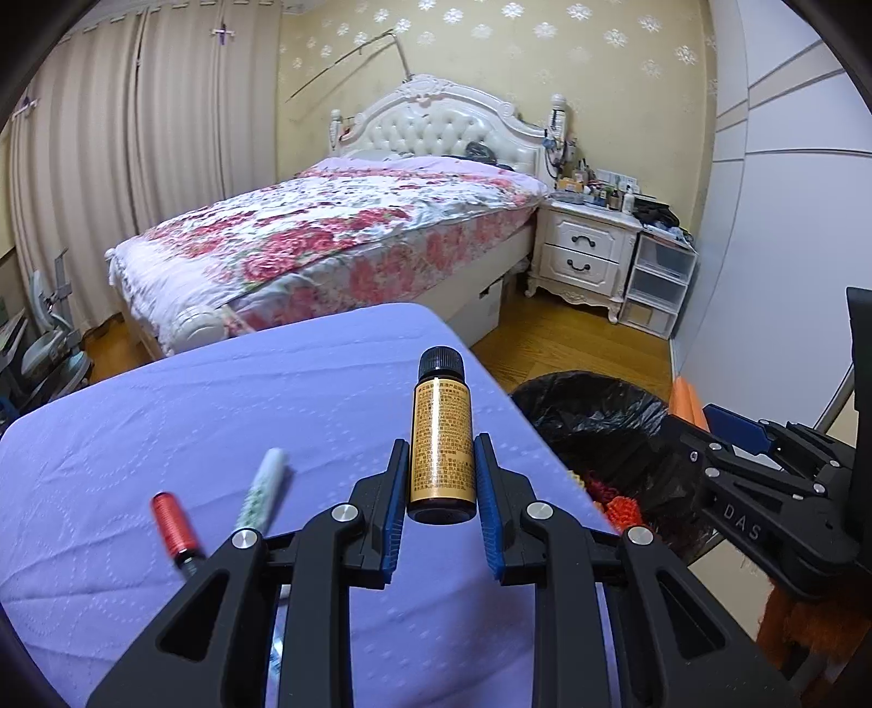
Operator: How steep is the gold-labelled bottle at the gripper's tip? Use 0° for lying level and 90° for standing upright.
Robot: 6°
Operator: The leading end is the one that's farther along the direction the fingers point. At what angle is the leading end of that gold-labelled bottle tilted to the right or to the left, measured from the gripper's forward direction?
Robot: 0°
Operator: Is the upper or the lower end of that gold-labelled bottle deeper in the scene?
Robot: the upper end
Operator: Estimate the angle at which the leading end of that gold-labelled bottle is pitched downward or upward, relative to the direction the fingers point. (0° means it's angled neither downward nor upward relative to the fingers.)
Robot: upward by 29°
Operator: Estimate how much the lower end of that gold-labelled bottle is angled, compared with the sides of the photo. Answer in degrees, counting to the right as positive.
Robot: 0
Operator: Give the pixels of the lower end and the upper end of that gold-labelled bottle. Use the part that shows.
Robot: (442,524) and (441,346)
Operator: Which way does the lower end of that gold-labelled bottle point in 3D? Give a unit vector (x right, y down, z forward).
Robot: x=-0.01, y=0.68, z=-0.74
